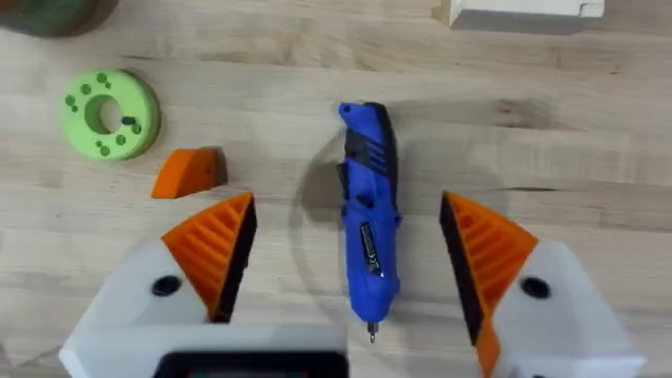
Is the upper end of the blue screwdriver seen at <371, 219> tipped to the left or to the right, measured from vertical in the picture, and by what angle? 1° left
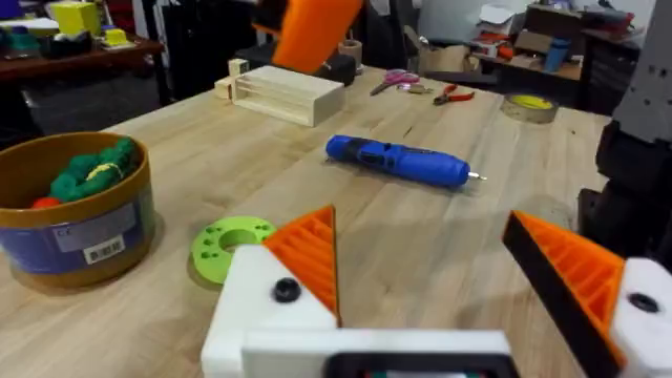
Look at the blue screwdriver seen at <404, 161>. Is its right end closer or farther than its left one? Closer
